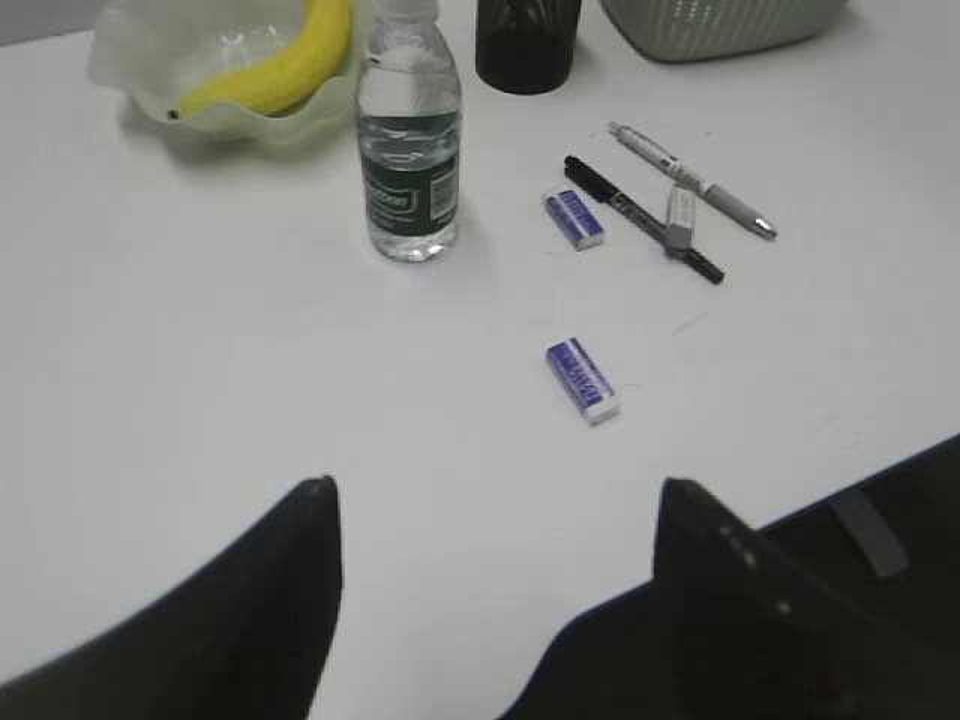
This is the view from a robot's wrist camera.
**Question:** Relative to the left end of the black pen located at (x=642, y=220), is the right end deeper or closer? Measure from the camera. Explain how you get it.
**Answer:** Ends: right (x=722, y=281); left (x=564, y=160)
Axis, left to right (right, down, forward): [0.64, 0.65, -0.41]
Result: Closer.

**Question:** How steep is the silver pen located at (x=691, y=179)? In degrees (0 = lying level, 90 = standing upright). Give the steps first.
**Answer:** Ends: left (x=609, y=124); right (x=775, y=236)
Axis, right to left (right, down, forward): [-0.66, -0.64, 0.40]
Up: [0.04, -0.55, -0.83]
Result: 0°.

